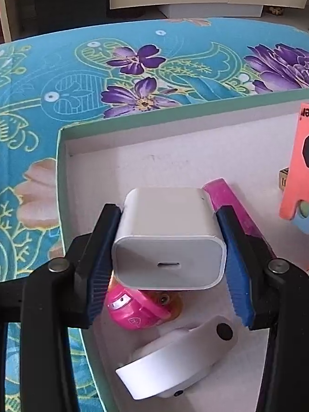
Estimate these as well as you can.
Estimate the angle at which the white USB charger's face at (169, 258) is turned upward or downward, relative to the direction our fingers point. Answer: 2 degrees down
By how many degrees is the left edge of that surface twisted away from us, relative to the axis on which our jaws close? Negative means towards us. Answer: 0
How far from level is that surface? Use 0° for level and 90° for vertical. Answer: 58 degrees
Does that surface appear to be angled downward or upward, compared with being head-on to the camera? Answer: Down
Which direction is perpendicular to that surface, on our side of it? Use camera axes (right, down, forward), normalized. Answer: [-0.03, 0.52, -0.85]
